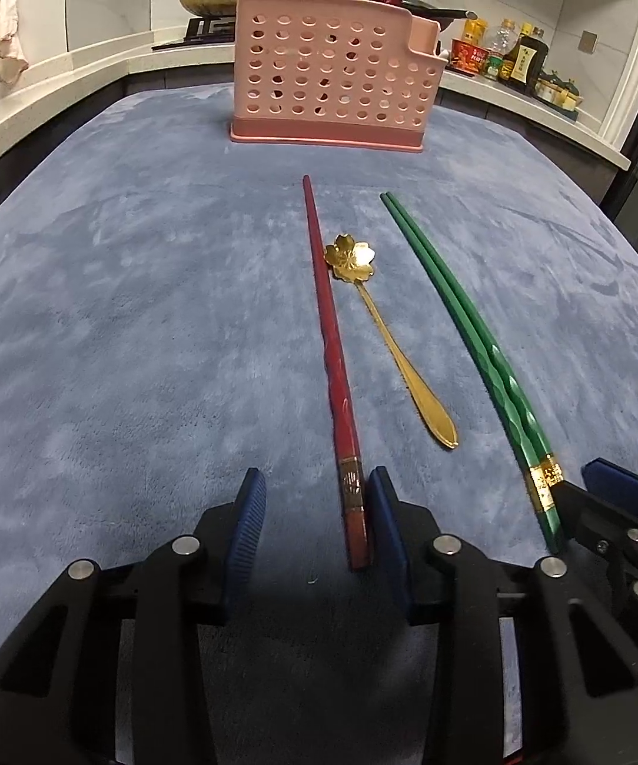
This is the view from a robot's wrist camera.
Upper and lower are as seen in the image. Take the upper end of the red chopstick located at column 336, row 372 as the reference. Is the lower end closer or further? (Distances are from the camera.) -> Closer.
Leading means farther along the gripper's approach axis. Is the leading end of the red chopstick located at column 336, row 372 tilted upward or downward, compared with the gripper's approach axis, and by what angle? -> Up by 44 degrees.
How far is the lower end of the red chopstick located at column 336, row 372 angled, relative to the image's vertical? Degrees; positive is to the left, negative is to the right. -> -8
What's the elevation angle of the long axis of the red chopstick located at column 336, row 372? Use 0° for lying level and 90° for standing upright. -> 0 degrees.
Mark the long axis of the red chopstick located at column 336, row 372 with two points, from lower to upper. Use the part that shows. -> column 362, row 569 and column 305, row 175
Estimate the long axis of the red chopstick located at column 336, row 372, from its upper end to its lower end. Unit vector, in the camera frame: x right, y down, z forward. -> (0.10, 0.86, -0.50)
